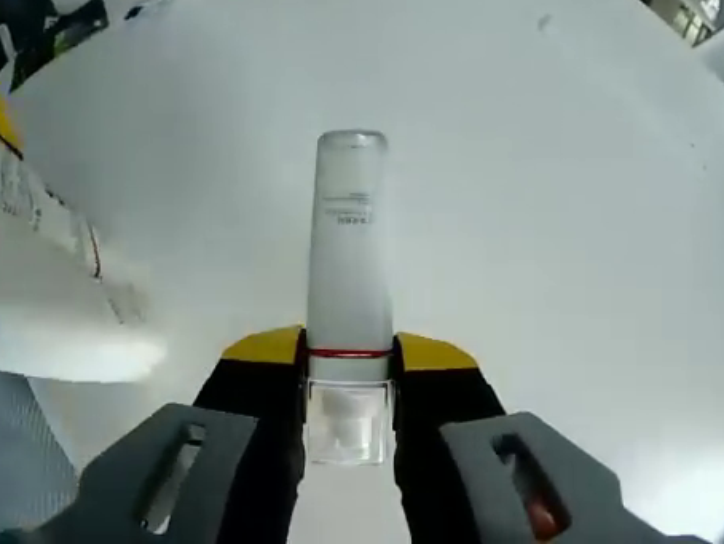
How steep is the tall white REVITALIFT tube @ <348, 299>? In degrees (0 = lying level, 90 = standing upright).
5°.
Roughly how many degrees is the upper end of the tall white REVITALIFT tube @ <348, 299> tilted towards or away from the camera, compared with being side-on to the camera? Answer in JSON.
{"direction": "away", "degrees": 7}
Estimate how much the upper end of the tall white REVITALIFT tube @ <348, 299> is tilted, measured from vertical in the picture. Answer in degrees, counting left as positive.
0
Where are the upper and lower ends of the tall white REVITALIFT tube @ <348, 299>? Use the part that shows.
<348, 131> and <349, 463>
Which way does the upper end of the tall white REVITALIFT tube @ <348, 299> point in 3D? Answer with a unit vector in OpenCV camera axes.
x=-0.01, y=-0.98, z=0.17
